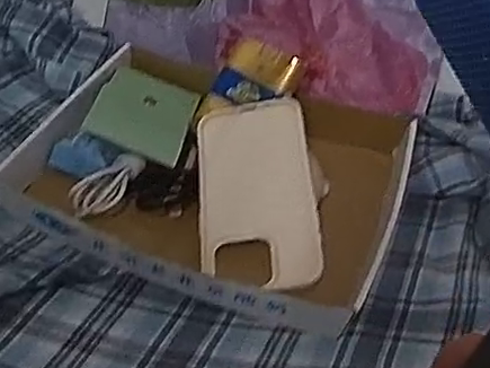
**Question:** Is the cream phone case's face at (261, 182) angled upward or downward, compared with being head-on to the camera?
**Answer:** upward

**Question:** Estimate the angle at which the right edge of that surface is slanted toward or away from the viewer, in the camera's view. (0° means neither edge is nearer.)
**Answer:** toward the viewer by 9 degrees

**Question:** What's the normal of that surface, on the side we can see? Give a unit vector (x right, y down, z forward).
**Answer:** (-0.16, -0.43, -0.89)

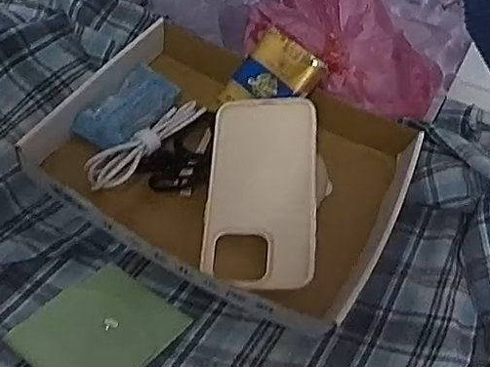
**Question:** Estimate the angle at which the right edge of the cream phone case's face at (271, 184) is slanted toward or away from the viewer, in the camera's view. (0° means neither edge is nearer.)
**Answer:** toward the viewer by 7 degrees

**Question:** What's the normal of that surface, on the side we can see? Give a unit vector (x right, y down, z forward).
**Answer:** (-0.16, -0.29, -0.95)

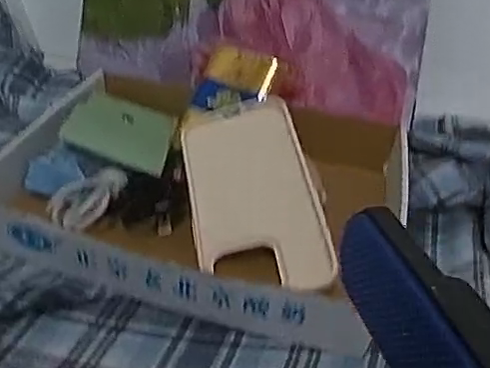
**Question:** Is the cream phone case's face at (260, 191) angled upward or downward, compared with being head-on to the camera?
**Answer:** upward

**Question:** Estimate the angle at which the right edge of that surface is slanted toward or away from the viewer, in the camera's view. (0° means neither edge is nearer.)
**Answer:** toward the viewer by 9 degrees

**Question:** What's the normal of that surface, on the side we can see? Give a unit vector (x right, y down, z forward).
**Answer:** (-0.15, -0.60, -0.78)

